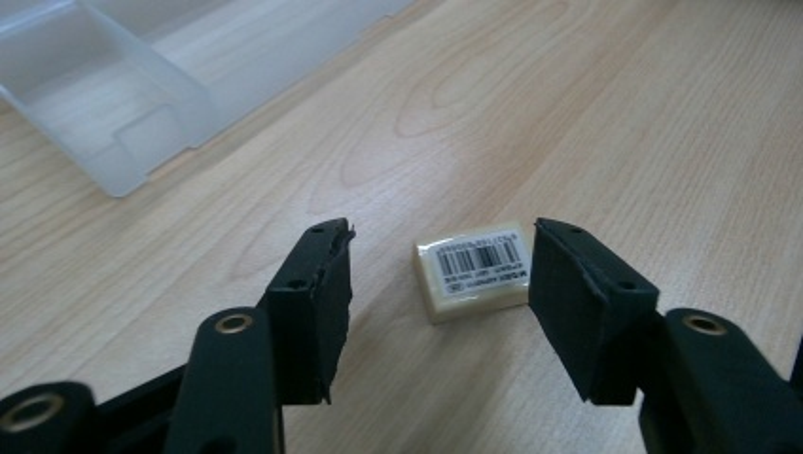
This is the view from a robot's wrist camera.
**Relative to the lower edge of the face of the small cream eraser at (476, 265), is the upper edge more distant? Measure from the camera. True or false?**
True.

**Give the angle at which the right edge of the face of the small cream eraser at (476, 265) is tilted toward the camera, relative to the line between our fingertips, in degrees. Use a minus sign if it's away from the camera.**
-3

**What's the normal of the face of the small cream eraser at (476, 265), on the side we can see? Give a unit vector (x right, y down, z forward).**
[0.05, -0.46, -0.88]

